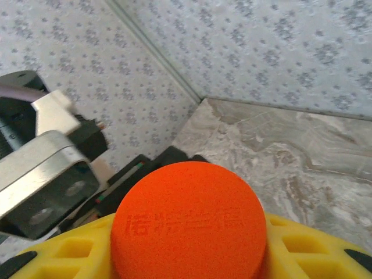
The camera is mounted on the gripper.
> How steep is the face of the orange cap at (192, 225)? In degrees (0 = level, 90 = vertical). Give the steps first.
Normal (right, down, forward): x=-0.08, y=-0.63, z=-0.77
Up: x=-0.61, y=-0.56, z=-0.56
Result: 33 degrees
